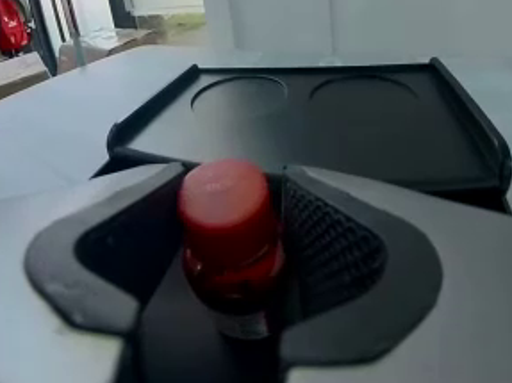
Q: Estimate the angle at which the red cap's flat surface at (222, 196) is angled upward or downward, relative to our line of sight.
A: up by 28 degrees
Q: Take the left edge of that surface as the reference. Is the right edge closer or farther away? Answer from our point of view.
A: closer
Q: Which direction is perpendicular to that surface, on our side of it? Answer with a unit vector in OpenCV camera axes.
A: (-0.11, -0.47, -0.87)
